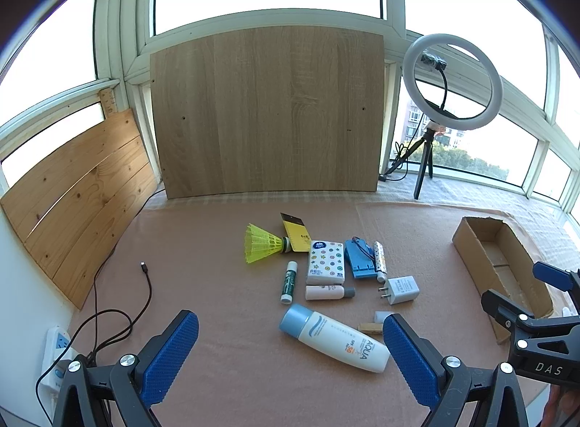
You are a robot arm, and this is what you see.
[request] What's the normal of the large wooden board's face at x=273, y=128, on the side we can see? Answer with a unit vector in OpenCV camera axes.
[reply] [0.00, 0.43, -0.90]
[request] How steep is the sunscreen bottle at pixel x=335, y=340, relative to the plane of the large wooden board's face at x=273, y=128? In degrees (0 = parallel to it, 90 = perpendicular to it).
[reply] 30 degrees
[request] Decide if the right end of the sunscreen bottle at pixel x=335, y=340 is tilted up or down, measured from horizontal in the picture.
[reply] down
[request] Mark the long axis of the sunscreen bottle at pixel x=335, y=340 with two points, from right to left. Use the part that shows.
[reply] x=387, y=363 and x=284, y=313
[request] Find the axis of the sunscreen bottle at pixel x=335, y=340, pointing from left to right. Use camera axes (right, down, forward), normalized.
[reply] [0.86, 0.34, -0.39]
